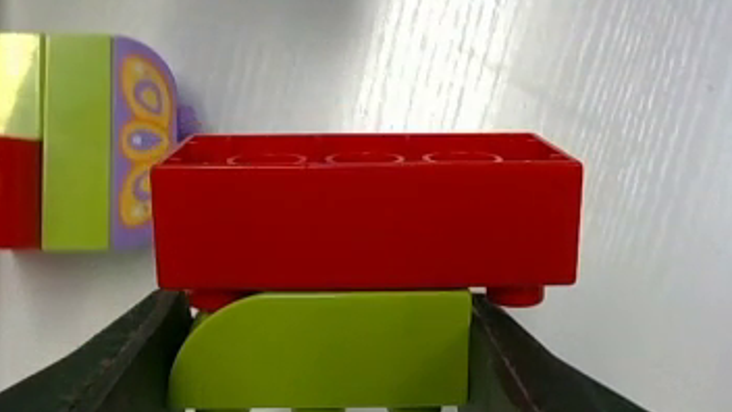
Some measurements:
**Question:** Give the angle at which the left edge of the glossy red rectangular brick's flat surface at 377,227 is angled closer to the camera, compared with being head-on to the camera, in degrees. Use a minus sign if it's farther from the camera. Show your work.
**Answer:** Normal (right, down, forward): (0.04, 0.17, -0.98)
Result: 3

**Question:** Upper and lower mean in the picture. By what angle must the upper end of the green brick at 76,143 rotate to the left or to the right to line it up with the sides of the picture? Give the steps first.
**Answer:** Ends: upper 79,34; lower 73,250
Result: Turn it to the left by 1 deg

